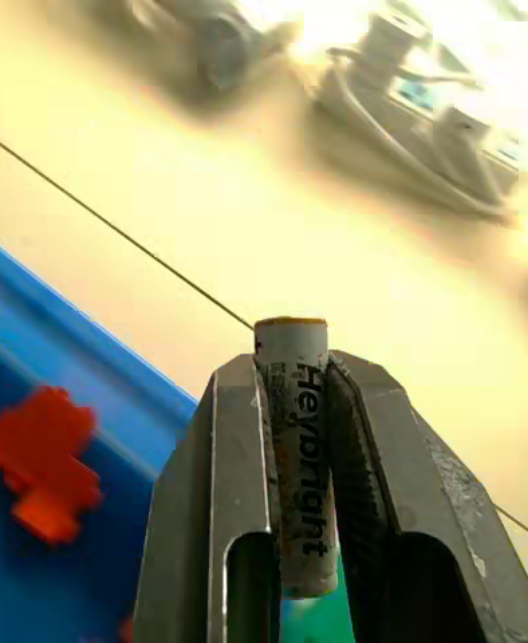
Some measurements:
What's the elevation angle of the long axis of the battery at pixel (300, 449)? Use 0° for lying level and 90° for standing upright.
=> 20°
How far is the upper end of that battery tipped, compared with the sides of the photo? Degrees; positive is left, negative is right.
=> 6
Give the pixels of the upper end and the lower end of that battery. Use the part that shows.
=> (286, 317) and (316, 597)
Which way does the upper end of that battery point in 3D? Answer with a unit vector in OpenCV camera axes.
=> x=-0.10, y=-0.99, z=0.13
